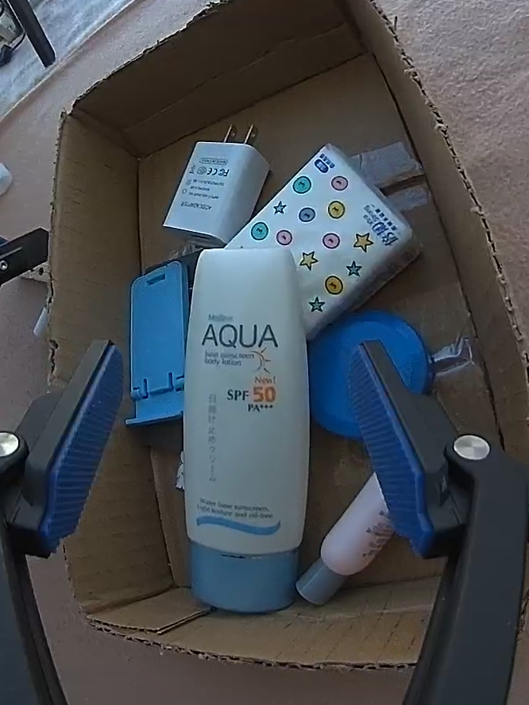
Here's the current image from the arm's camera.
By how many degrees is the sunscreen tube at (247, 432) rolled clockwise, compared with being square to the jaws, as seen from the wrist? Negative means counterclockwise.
0
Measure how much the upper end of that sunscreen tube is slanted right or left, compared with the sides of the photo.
0°
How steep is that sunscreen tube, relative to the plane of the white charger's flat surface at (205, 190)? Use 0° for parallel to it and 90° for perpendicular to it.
11°
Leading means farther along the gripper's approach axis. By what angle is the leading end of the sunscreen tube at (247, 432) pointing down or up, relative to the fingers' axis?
Up by 62°
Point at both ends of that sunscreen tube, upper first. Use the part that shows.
(246, 248) and (247, 612)
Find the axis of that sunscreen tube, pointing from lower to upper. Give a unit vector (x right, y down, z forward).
[-0.01, -1.00, -0.02]
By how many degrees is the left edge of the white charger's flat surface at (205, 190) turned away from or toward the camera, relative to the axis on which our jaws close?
Away by 29°
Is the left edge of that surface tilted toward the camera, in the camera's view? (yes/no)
No
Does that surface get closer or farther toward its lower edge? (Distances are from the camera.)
Closer
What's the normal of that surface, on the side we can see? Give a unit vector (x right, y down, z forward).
[-0.43, -0.16, -0.89]
